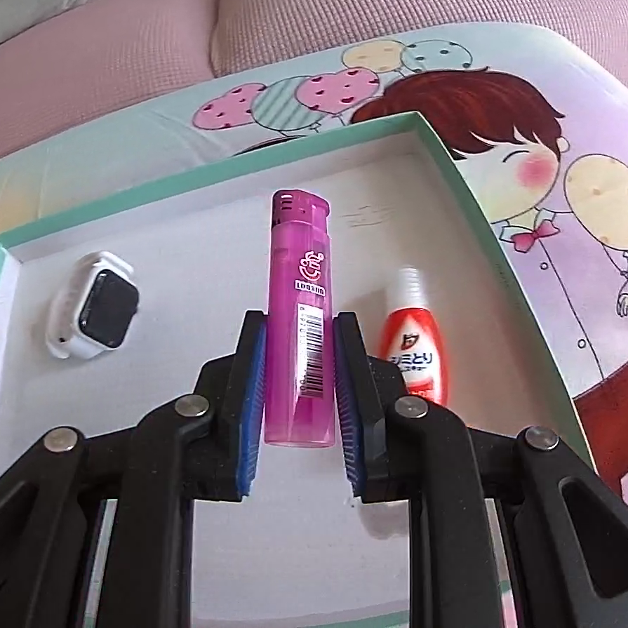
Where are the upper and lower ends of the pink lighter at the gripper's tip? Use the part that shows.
column 299, row 190 and column 298, row 447
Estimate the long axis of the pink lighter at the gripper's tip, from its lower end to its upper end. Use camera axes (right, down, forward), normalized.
[-0.02, -0.91, 0.41]
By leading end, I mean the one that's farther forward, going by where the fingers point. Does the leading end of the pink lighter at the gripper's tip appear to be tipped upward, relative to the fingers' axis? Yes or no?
Yes
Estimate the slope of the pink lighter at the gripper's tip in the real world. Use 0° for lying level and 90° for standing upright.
2 degrees
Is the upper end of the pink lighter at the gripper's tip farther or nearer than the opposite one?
Farther
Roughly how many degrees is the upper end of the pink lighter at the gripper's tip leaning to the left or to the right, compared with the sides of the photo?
0 degrees
